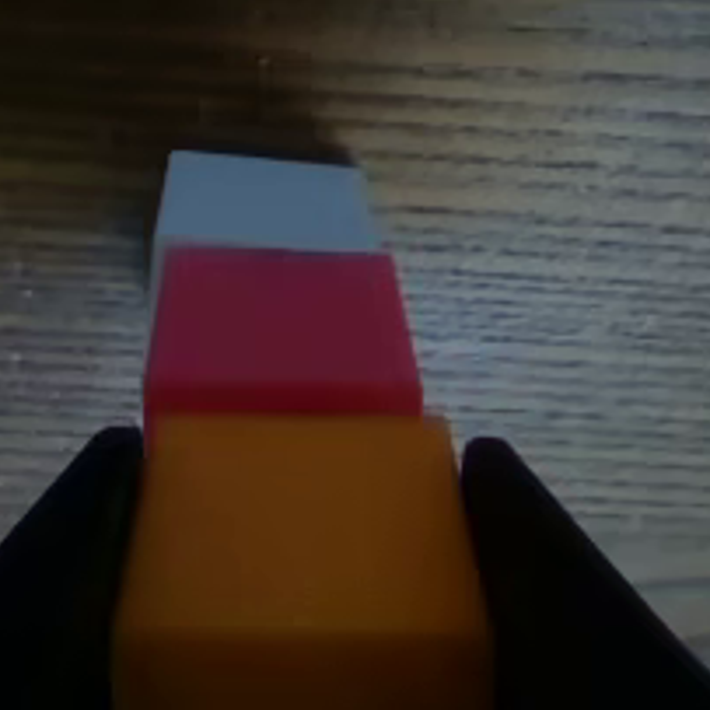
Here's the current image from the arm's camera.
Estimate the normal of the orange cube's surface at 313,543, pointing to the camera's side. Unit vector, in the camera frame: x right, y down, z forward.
(0.02, -0.80, -0.60)
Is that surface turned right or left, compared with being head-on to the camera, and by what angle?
Right by 1°.
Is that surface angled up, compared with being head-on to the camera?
Yes.
